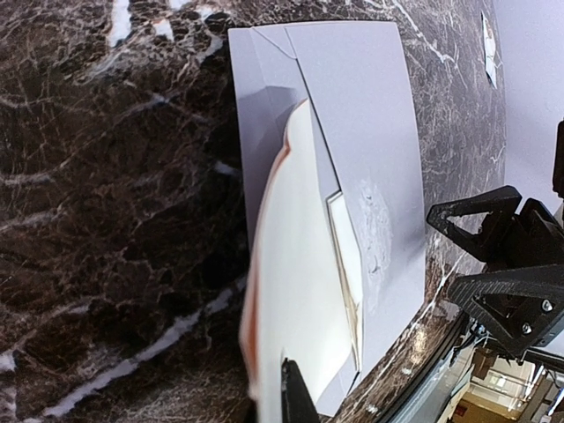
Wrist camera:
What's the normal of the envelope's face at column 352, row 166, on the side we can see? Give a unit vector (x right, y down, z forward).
x=0.66, y=0.15, z=-0.74
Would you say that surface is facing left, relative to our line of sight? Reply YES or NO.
NO
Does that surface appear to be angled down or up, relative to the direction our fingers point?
Up.
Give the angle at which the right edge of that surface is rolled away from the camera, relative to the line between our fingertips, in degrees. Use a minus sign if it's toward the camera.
41
